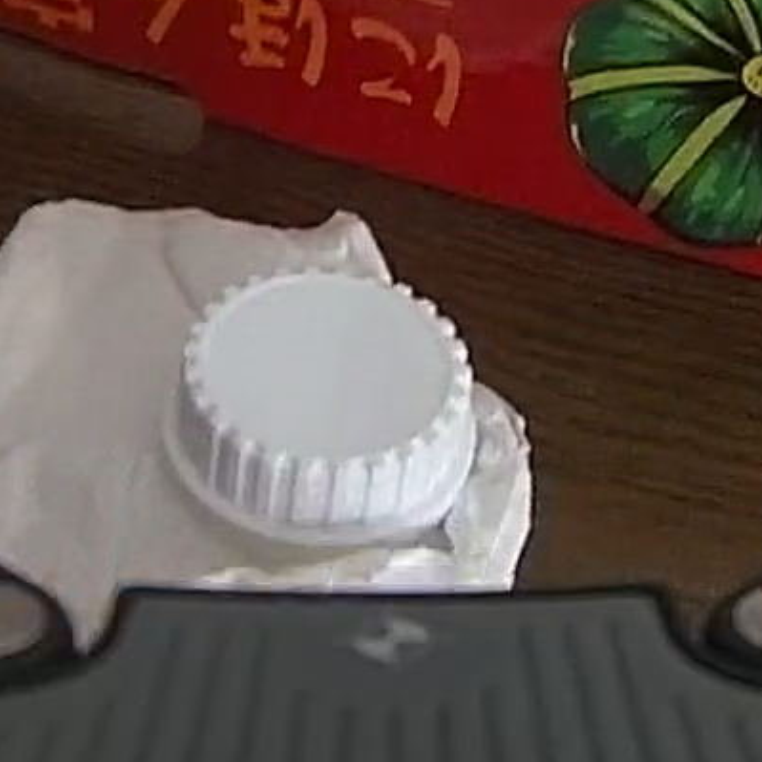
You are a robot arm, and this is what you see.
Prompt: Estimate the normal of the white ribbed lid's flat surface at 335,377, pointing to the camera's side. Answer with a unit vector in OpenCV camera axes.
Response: x=0.05, y=-0.67, z=-0.74

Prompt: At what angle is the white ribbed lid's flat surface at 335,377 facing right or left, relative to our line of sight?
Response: 2° right

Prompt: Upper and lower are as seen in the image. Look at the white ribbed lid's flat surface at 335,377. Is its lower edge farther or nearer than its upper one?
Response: Nearer

